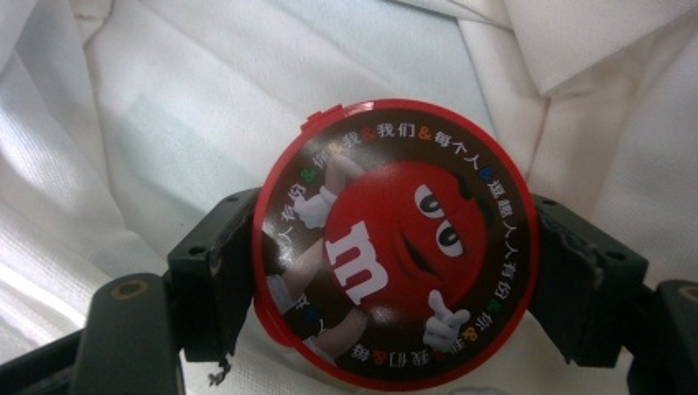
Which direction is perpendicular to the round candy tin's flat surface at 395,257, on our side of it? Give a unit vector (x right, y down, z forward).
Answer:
x=0.02, y=-0.01, z=-1.00
